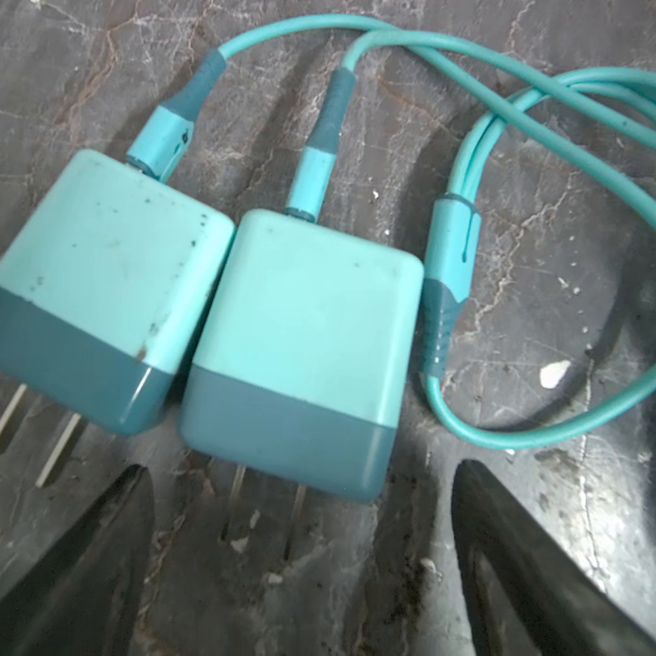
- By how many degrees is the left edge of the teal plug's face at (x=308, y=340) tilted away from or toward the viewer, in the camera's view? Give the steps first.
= Normal (right, down, forward): [0.06, -0.07, -1.00]
Result: Toward by 1°.
